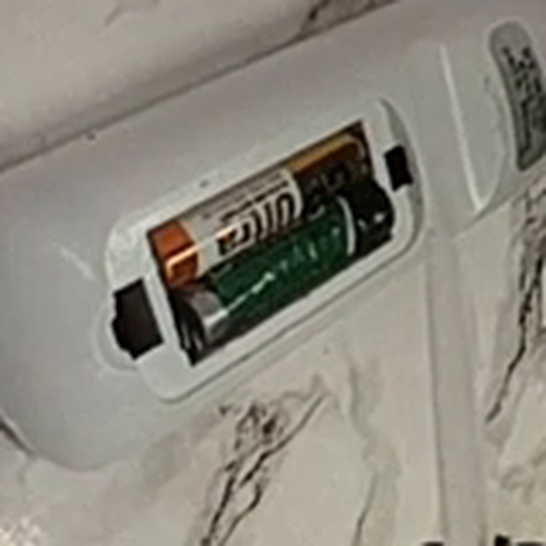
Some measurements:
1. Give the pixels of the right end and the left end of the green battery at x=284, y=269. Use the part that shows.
x=391, y=200 and x=177, y=337
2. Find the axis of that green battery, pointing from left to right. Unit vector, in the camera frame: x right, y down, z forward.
(0.71, -0.45, 0.55)
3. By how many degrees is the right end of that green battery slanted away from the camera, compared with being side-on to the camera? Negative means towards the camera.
34
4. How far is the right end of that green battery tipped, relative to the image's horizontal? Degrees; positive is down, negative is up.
-32
